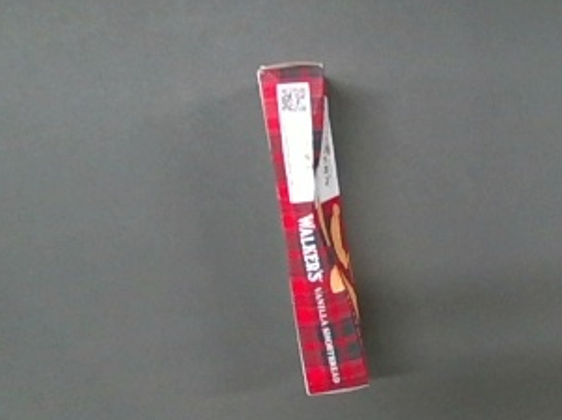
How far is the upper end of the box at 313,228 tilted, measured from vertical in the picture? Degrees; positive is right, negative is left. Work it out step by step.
Ends: upper 287,63; lower 338,391
Result: -9
